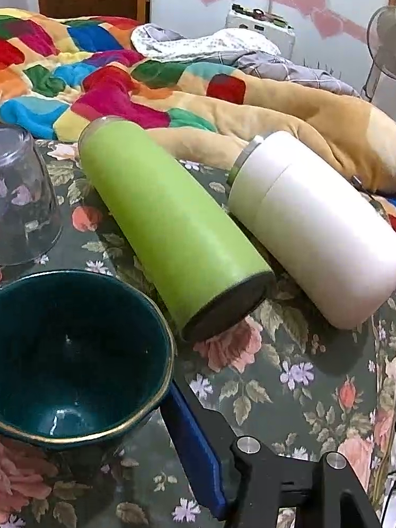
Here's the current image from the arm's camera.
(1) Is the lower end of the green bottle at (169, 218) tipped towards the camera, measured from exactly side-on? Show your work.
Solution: Ends: lower (239, 321); upper (90, 124)
Axis, upper to lower (right, down, forward): [0.52, 0.74, -0.42]
Result: Yep
